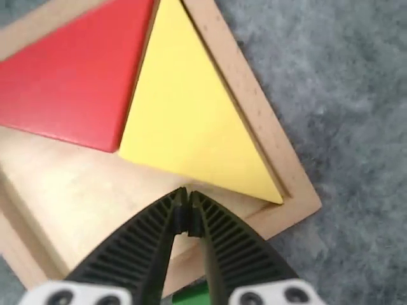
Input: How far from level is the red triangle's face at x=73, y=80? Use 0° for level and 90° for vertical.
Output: 2 degrees
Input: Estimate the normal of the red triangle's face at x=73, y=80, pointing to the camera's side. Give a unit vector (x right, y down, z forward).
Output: (0.04, 0.07, -1.00)
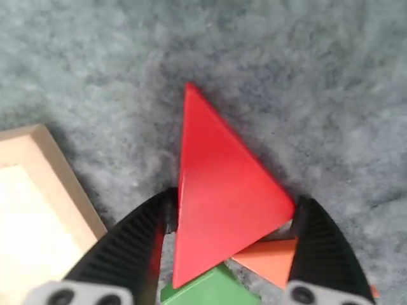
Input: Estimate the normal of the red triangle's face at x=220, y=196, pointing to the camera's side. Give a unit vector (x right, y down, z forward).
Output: (0.06, 0.45, -0.89)
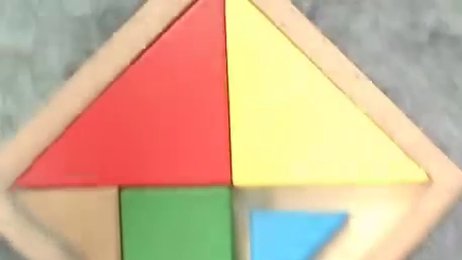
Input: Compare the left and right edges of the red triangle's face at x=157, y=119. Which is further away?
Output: the left edge
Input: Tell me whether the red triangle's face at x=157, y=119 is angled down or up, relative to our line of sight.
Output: up
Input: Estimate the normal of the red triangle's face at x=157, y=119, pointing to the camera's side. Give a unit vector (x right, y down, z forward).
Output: (-0.10, -0.26, -0.96)
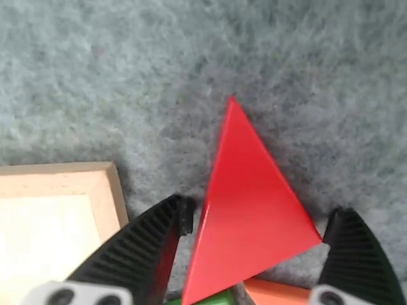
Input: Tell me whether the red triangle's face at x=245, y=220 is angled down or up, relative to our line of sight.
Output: down
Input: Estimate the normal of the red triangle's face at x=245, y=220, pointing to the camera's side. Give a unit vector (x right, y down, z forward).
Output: (-0.04, 0.33, -0.94)
